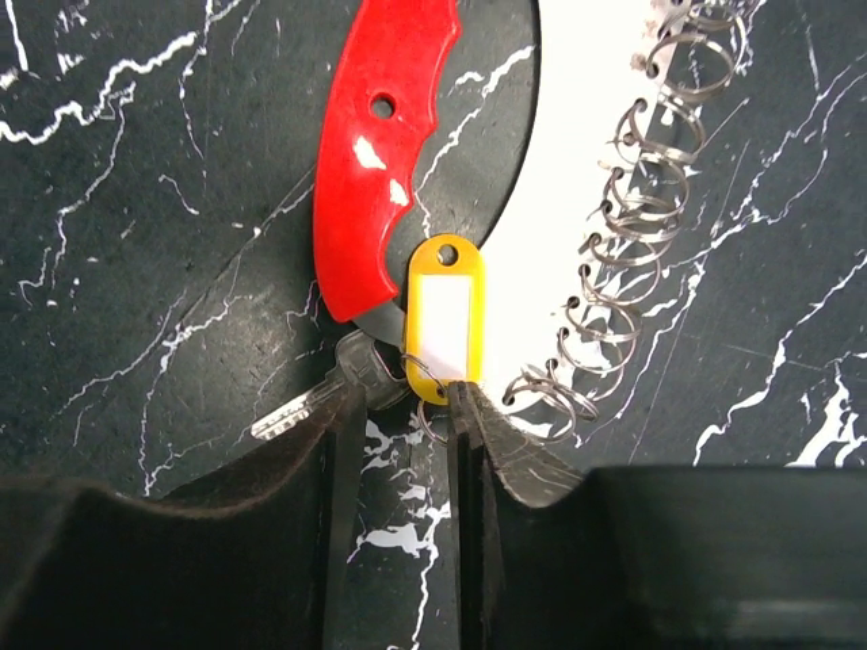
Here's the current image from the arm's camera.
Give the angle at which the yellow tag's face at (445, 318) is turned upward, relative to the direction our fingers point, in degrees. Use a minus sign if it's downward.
42
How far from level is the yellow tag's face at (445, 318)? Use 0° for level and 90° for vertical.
4°
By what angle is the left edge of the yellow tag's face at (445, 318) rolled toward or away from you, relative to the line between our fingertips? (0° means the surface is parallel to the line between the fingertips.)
5° toward me
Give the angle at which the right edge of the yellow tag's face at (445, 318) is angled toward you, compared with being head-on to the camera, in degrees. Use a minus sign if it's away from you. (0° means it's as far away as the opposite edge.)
-8
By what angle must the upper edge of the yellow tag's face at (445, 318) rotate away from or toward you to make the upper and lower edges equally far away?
turn it 8° away from me
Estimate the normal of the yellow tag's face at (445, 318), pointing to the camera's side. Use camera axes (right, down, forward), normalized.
[0.11, 0.14, -0.98]
